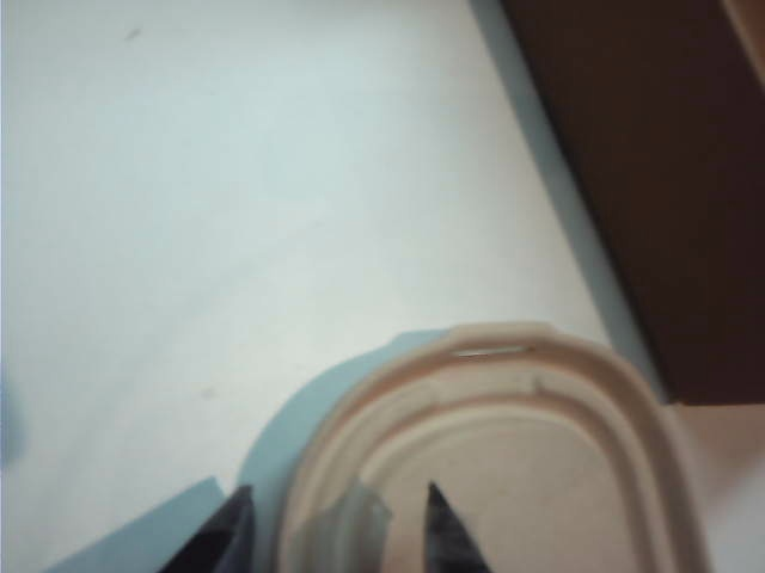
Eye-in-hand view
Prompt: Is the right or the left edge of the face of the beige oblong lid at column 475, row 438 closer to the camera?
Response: left

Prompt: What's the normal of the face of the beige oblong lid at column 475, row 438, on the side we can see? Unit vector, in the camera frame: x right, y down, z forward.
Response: (0.42, -0.16, -0.89)

